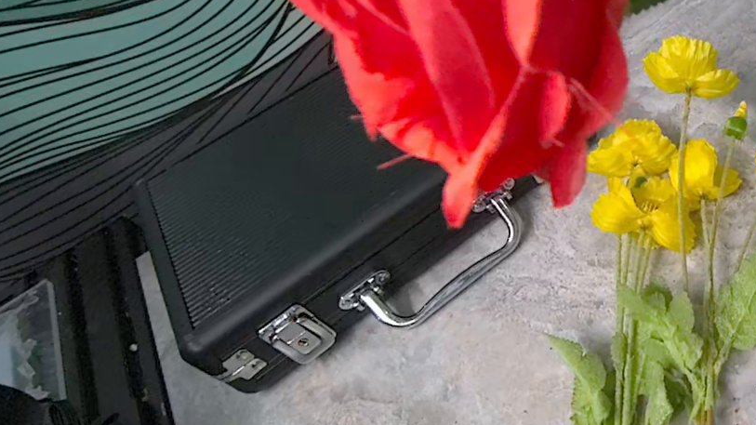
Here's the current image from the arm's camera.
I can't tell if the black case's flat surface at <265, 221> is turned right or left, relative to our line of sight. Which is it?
Left
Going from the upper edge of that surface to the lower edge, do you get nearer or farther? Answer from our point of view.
Nearer
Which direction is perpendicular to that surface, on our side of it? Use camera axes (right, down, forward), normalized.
[-0.51, -0.60, -0.61]
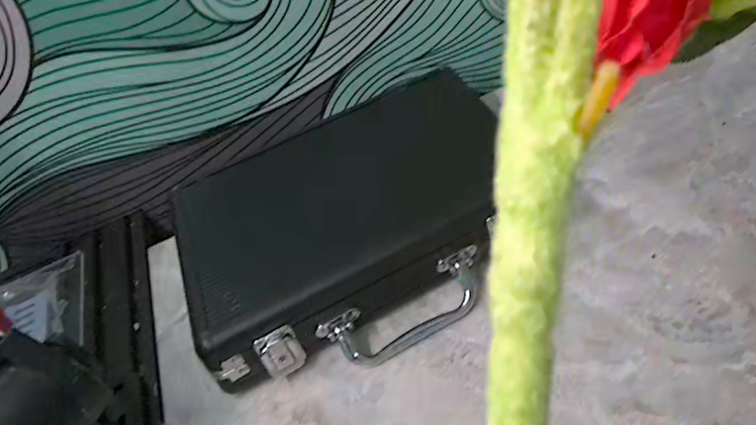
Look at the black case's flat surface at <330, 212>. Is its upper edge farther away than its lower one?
Yep
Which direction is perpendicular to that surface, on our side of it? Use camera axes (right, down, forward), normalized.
[-0.26, -0.71, -0.65]
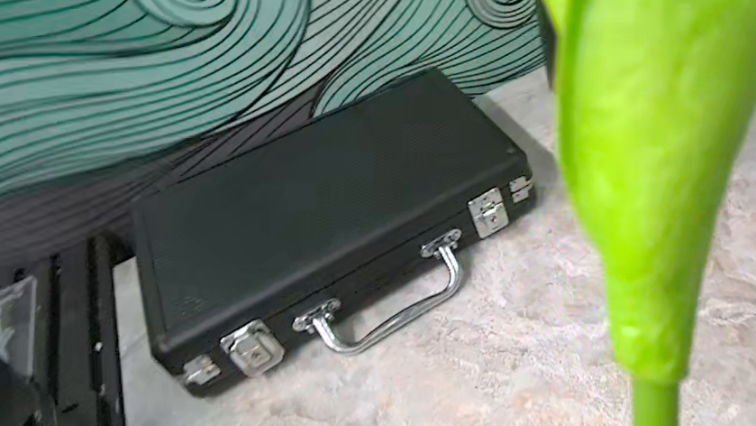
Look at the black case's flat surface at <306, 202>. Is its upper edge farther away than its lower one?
Yep
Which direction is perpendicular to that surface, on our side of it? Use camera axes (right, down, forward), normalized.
[-0.34, -0.71, -0.62]
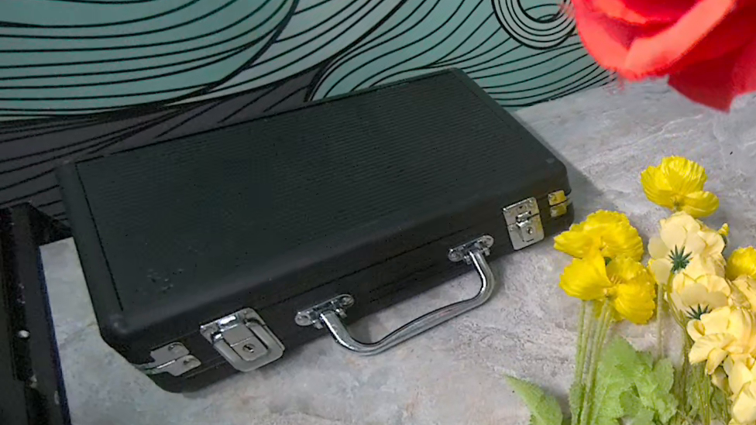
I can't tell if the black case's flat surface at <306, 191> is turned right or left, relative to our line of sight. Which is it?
Left
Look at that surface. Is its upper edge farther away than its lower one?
Yep
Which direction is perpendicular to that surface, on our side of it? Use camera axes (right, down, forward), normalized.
[-0.29, -0.77, -0.57]
